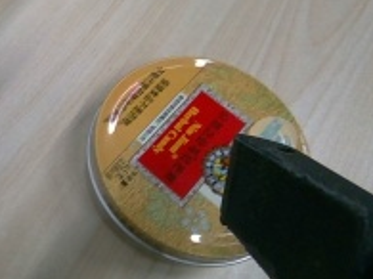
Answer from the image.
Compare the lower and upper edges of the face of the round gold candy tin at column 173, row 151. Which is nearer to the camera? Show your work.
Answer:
Normal (right, down, forward): [0.33, -0.38, -0.86]
Result: lower
